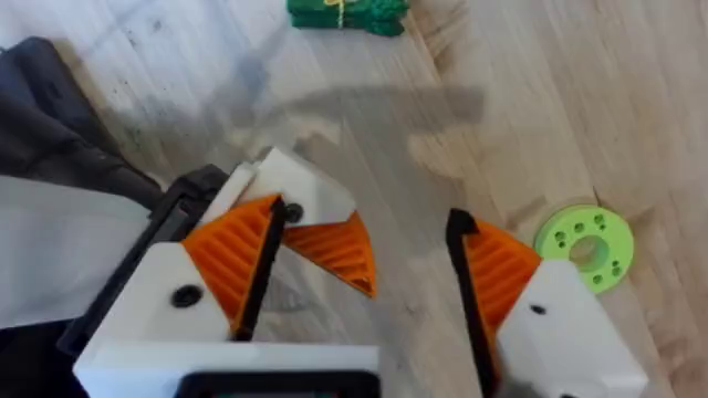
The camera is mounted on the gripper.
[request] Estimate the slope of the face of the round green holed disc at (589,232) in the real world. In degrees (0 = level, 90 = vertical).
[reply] 1 deg
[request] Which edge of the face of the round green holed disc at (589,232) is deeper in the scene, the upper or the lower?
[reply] lower
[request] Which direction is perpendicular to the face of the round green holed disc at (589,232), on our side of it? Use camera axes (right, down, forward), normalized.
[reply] [0.00, 0.22, -0.98]
